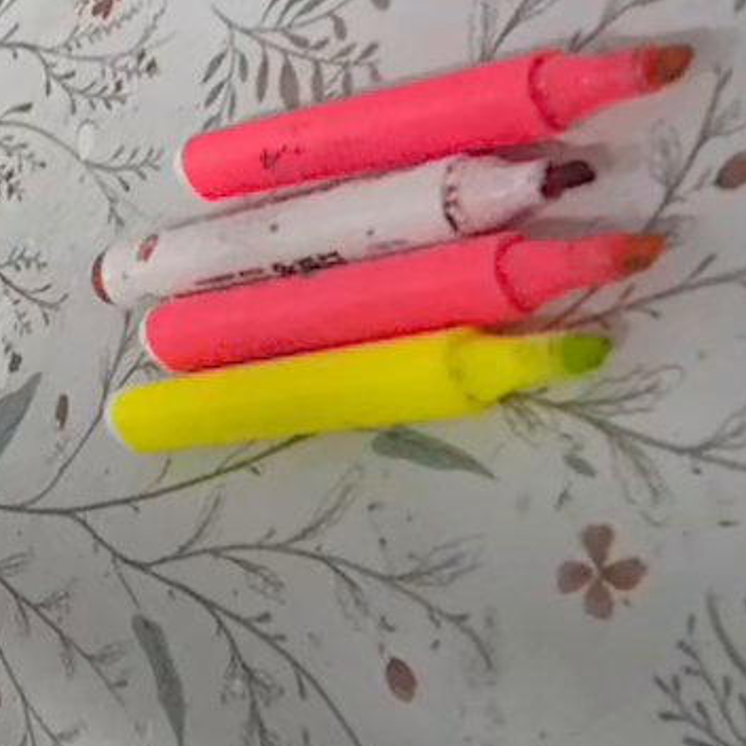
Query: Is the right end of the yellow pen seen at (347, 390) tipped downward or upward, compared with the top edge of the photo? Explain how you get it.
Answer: Ends: right (608, 349); left (109, 427)
Result: Up.
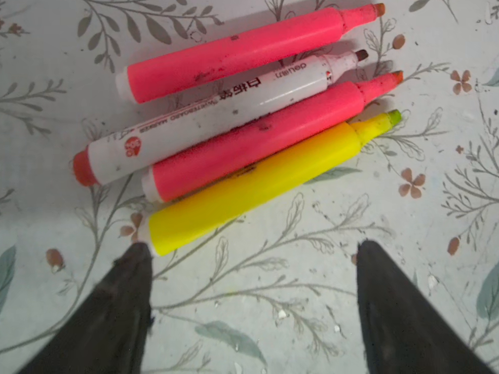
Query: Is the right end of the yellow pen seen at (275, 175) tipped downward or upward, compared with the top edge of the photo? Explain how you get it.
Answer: Ends: right (399, 112); left (142, 244)
Result: Up.
